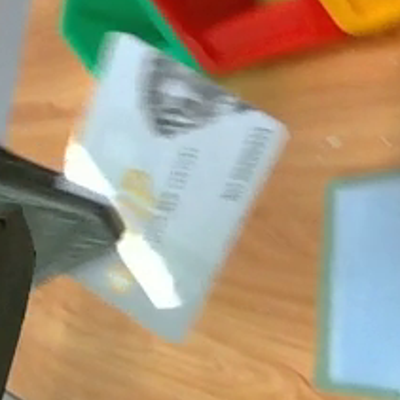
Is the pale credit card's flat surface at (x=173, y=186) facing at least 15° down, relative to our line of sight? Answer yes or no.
yes
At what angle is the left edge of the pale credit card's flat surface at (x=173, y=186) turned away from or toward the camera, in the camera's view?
28° away from the camera
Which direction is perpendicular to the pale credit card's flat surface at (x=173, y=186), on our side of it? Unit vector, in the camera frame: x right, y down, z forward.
(-0.41, 0.37, -0.83)
